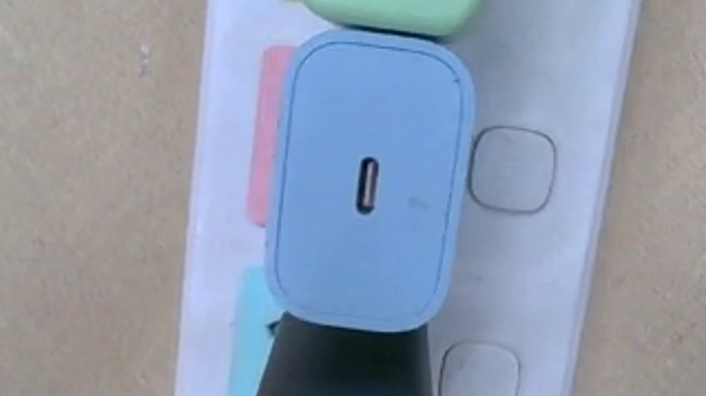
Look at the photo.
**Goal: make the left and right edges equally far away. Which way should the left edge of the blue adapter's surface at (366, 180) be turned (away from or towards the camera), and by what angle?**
turn it 3° towards the camera

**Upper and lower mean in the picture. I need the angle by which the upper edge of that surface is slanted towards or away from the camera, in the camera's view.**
7° towards

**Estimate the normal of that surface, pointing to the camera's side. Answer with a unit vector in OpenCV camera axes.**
[-0.06, 0.15, -0.99]

